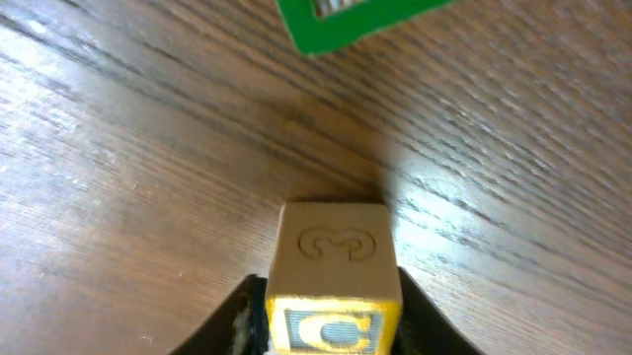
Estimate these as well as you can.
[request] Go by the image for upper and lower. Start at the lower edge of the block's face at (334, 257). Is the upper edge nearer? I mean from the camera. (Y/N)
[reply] N
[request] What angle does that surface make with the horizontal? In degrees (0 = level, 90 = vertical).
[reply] 87 degrees.
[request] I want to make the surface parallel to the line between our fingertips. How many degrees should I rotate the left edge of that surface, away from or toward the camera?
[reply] Turn it toward the camera by 2 degrees.
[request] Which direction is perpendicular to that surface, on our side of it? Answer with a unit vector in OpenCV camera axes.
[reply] (-0.03, -0.75, -0.66)
